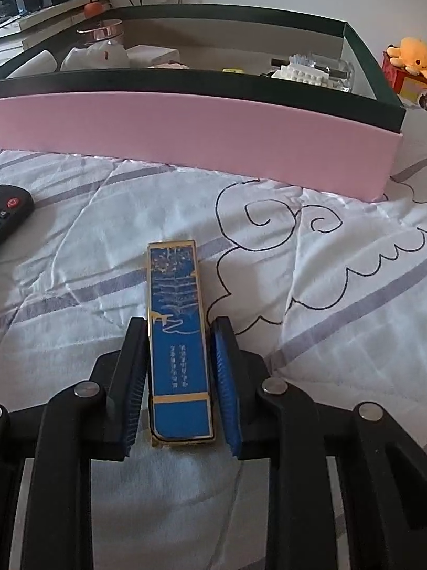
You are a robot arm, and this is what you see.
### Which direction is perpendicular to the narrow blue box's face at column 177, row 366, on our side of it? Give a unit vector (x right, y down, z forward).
x=0.07, y=-0.56, z=-0.82

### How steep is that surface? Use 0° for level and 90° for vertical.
4 degrees

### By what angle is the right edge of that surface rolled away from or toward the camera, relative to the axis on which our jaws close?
1 degree toward the camera

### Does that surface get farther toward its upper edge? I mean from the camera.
Yes

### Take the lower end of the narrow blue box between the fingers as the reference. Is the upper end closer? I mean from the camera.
No

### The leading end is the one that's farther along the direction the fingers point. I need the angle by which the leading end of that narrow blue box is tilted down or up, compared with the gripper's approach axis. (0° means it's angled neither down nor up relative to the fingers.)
33 degrees up

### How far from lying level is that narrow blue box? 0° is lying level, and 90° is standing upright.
4 degrees

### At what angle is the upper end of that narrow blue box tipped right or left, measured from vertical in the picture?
3 degrees left

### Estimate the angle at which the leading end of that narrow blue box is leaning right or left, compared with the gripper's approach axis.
4 degrees left

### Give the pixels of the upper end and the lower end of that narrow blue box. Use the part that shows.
column 170, row 241 and column 182, row 444

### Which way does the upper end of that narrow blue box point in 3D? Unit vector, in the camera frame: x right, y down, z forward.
x=-0.12, y=-0.81, z=0.57

